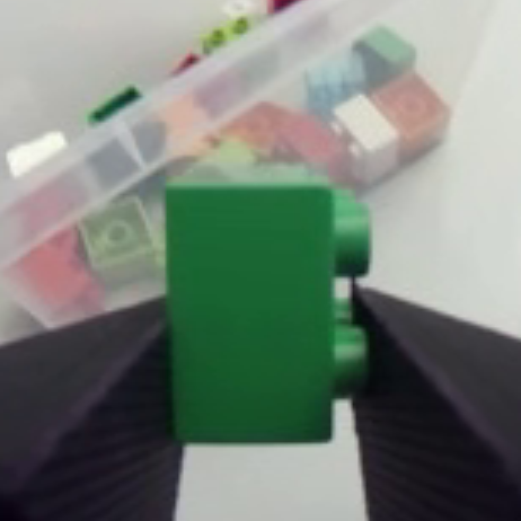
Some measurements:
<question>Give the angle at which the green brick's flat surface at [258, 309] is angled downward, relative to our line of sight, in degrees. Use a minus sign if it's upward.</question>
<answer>14</answer>
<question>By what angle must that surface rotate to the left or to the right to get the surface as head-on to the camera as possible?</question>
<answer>turn it 2 degrees left</answer>
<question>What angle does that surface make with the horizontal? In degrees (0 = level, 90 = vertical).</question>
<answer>39 degrees</answer>
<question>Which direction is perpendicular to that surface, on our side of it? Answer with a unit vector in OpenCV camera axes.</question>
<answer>(0.03, 0.18, -0.98)</answer>
